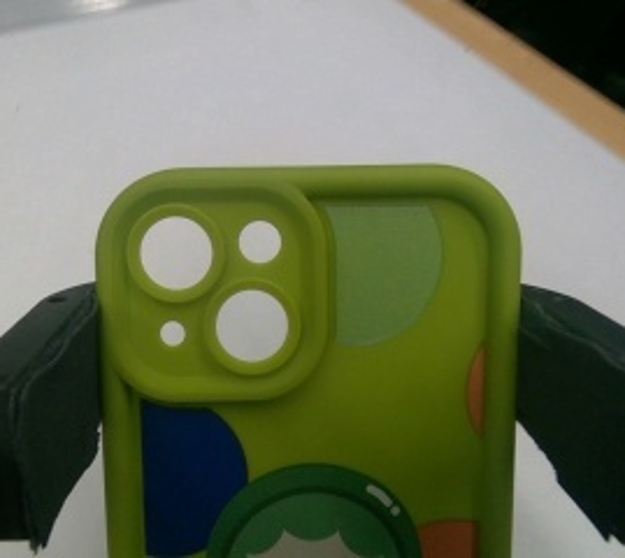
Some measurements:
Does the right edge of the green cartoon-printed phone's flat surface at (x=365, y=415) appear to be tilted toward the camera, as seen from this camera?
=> no
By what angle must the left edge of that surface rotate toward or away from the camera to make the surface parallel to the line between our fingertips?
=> turn it 1° toward the camera
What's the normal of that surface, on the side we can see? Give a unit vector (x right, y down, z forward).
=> (0.10, 0.05, -0.99)
